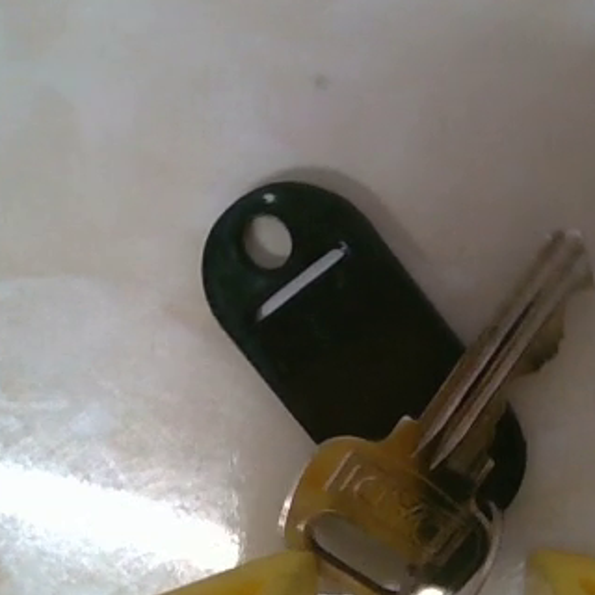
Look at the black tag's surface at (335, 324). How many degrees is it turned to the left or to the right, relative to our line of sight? 15° left
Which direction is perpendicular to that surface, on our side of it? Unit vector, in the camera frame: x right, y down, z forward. [-0.29, 0.22, -0.93]
